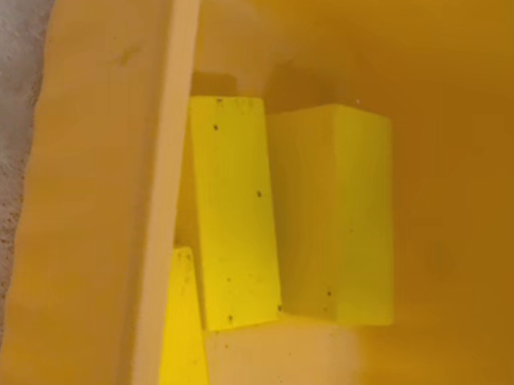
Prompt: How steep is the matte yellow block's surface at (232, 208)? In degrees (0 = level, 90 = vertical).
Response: 5 degrees

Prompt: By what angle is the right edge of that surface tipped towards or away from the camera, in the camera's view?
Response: away by 54 degrees

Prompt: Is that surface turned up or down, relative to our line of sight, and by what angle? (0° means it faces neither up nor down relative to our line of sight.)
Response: up by 4 degrees

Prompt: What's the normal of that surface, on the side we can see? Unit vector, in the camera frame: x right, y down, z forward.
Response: (0.83, -0.05, -0.56)

